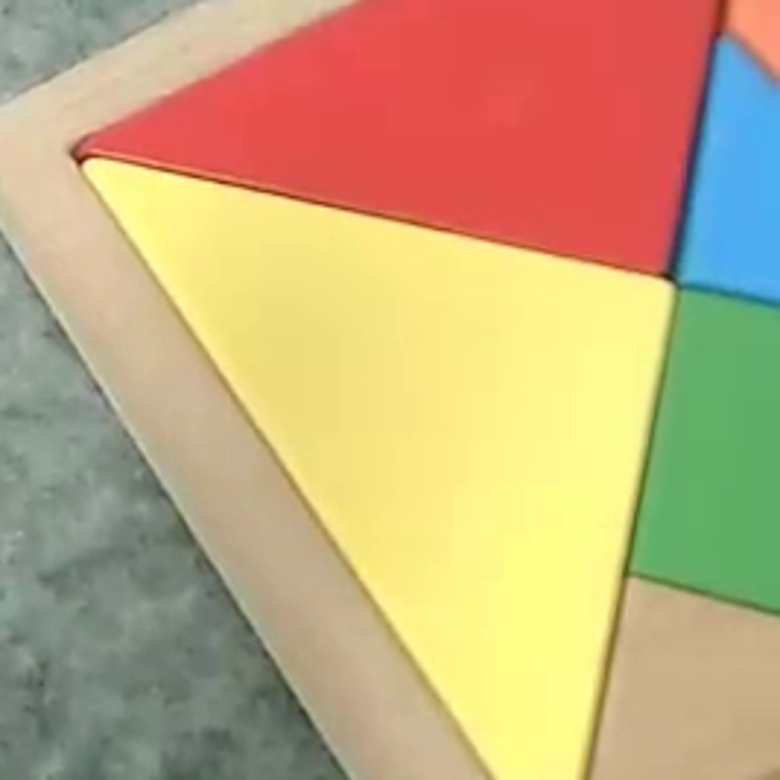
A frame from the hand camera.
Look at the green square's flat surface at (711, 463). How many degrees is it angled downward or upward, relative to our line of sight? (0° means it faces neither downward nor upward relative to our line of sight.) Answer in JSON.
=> {"direction": "up", "degrees": 20}
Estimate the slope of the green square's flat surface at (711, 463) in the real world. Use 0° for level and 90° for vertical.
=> 1°.
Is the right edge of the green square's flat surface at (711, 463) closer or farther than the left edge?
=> Farther.
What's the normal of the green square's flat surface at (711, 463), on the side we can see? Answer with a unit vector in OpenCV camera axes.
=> x=0.28, y=-0.37, z=-0.89
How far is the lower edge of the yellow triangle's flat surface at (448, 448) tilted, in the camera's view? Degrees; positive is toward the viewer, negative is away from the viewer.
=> 20
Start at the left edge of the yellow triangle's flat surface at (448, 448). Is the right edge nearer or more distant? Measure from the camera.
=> More distant.
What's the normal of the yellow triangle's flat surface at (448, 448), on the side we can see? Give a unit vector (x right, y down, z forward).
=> x=0.27, y=-0.36, z=-0.89
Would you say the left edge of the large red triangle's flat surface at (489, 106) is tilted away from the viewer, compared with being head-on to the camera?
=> No.
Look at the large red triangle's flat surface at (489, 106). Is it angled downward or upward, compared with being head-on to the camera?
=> Up.
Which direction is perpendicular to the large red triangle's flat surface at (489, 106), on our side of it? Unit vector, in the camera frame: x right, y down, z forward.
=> x=0.28, y=-0.38, z=-0.88
